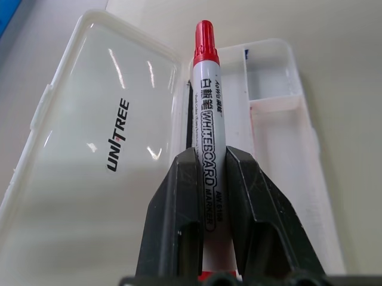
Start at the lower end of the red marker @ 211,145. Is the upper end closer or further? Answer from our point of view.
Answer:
Further
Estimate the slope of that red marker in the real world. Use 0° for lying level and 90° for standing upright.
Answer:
4 degrees
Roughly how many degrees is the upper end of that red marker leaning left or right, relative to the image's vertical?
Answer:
4 degrees left
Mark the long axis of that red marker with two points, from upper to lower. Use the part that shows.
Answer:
203,20 and 218,270
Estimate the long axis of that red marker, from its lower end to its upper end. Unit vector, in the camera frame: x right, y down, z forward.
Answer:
[-0.02, -0.90, 0.44]
